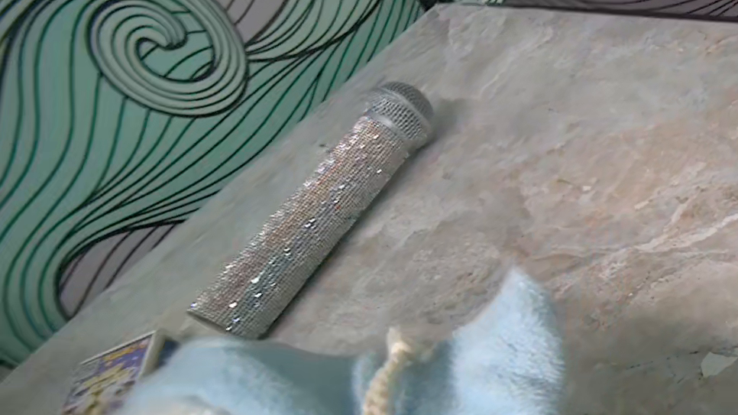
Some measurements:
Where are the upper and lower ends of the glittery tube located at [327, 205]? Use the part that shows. [422, 95] and [220, 329]
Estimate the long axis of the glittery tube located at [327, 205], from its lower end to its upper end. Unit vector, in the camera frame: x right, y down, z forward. [0.57, -0.76, 0.30]
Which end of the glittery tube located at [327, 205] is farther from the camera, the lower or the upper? upper
